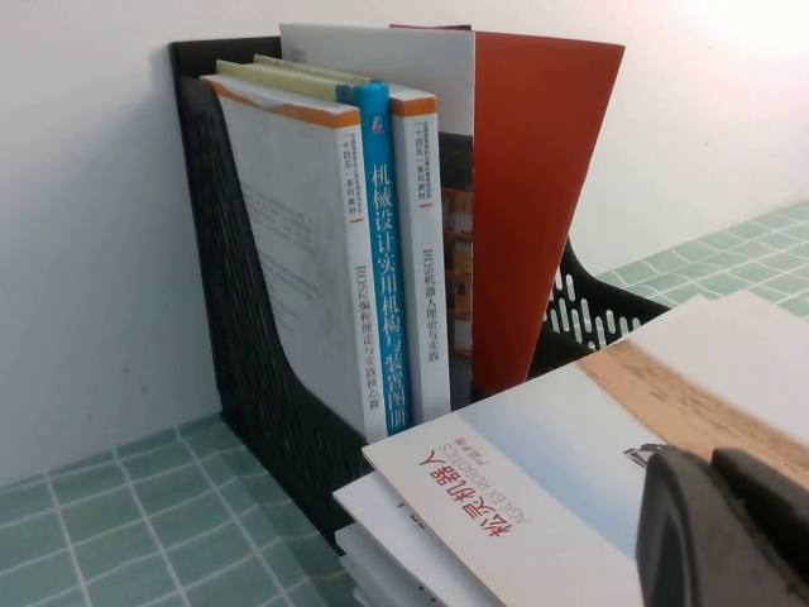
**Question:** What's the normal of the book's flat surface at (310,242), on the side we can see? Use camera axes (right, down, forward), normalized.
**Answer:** [-0.83, 0.27, -0.48]

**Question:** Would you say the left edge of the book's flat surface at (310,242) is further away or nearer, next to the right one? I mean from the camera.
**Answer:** further away

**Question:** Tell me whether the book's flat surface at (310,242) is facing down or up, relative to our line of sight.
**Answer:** down

